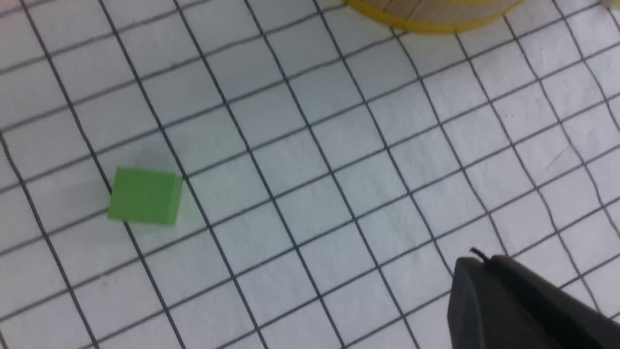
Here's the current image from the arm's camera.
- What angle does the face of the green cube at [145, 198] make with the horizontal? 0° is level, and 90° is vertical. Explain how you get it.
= Normal (right, down, forward): (0.15, -0.15, -0.98)
Up: (0.15, -0.15, -0.98)
Result: 0°.
